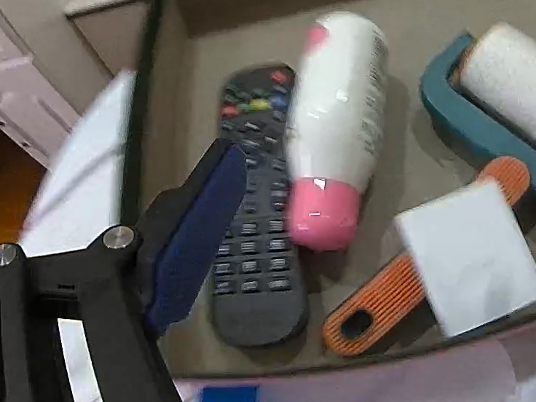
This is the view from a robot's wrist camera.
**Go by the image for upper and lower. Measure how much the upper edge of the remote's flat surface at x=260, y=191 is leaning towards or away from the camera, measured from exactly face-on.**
away by 27 degrees

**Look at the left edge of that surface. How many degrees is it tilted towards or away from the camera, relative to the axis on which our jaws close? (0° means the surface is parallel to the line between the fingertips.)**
away by 7 degrees

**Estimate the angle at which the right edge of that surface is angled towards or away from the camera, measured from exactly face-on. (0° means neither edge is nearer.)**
towards by 22 degrees

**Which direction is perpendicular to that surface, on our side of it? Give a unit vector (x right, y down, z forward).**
x=-0.33, y=-0.40, z=-0.85

